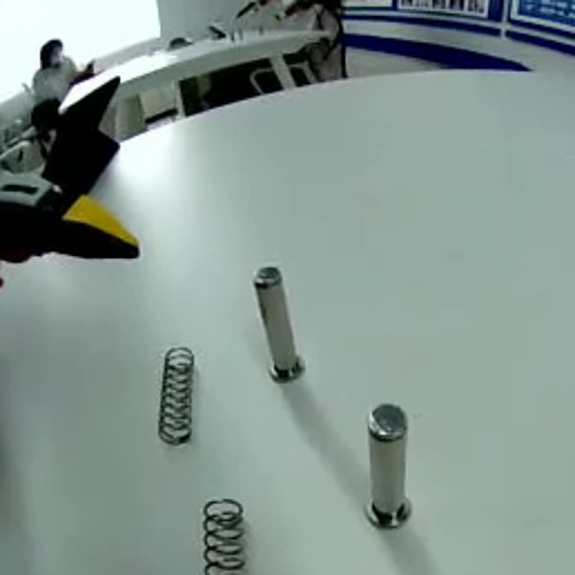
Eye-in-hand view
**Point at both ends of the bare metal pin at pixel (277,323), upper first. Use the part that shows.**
(265,267) and (289,380)

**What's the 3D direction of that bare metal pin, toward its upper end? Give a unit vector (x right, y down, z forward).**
[-0.15, -0.79, -0.60]

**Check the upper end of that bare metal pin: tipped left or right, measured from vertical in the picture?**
Left.

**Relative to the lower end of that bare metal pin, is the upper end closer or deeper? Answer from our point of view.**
Closer.

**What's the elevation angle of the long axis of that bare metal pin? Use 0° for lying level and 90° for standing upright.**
89 degrees.

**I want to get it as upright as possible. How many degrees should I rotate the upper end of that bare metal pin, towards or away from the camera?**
Turn it 1 degree away from the camera.

